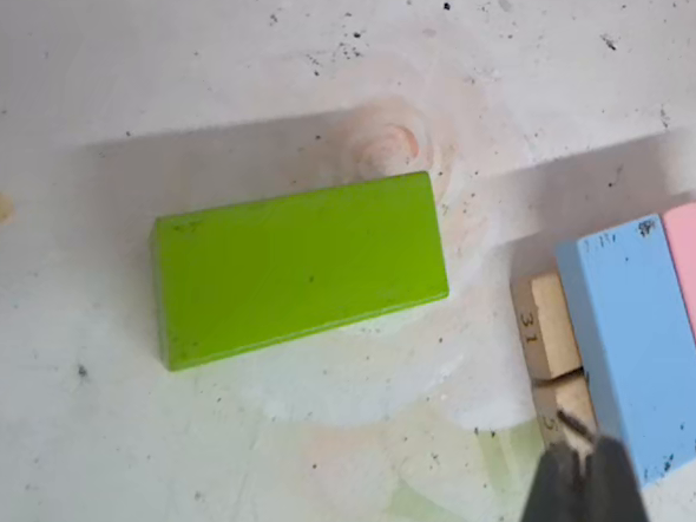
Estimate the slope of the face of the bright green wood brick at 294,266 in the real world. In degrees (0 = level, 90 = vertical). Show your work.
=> Normal (right, down, forward): (0.23, -0.08, -0.97)
Up: (0.23, -0.08, -0.97)
Result: 0°.
